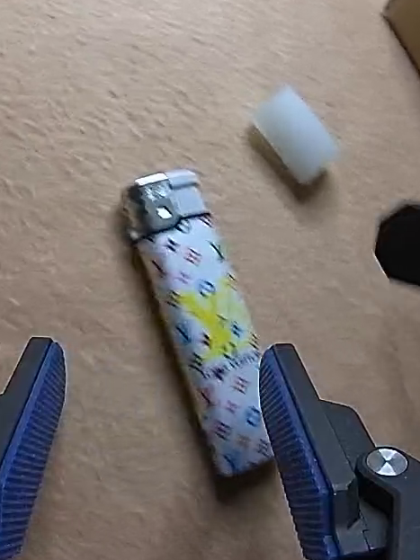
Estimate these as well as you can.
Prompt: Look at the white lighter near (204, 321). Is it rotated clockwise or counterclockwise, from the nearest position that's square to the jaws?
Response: CCW

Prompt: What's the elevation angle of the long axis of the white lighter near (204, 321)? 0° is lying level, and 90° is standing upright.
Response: 1°

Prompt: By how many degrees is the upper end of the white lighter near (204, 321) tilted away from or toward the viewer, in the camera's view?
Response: 4° away

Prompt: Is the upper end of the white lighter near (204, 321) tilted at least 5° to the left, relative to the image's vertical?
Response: Yes

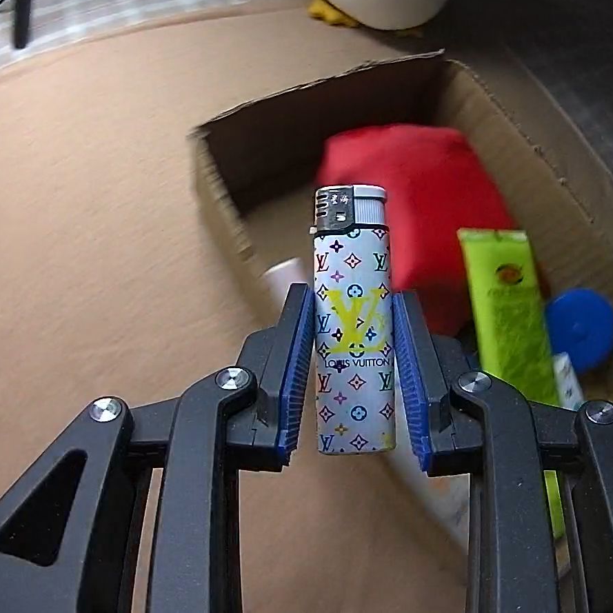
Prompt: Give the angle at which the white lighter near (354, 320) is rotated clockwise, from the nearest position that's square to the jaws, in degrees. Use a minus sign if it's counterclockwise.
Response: -2

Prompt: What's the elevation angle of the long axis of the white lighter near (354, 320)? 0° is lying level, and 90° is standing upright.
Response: 11°

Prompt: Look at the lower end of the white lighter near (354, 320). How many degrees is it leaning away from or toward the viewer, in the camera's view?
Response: 3° toward

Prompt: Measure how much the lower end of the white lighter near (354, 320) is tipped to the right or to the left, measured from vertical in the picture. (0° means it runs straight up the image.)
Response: 2° right

